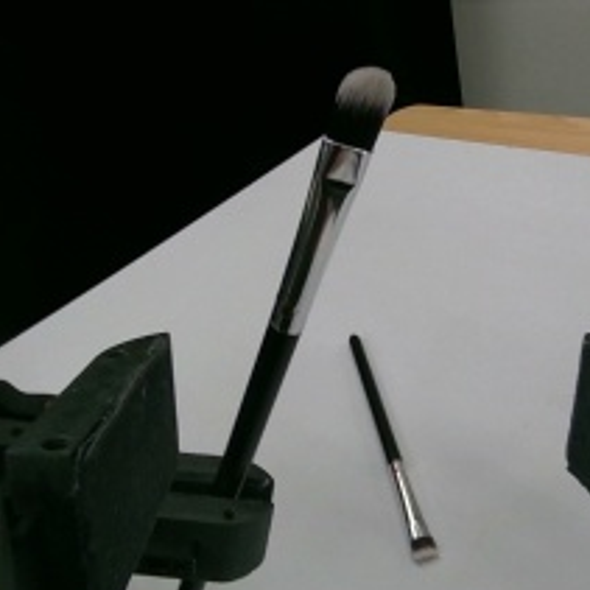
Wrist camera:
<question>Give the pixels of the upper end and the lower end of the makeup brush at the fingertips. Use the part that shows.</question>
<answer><376, 67> and <223, 496></answer>
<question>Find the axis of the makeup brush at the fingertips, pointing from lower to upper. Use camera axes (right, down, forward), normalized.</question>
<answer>x=0.30, y=-0.85, z=-0.44</answer>
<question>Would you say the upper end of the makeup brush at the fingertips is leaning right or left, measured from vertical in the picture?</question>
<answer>right</answer>
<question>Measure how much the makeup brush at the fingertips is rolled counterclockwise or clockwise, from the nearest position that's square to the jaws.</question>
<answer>19 degrees clockwise</answer>
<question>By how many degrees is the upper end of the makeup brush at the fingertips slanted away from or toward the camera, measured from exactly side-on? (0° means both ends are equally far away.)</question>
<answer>29 degrees toward the camera</answer>
